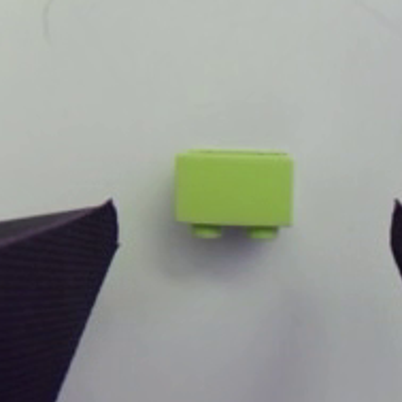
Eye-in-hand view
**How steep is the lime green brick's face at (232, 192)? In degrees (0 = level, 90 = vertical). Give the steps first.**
Normal (right, down, forward): x=-0.11, y=0.15, z=-0.98
Up: x=-0.13, y=0.14, z=-0.98
Result: 1°

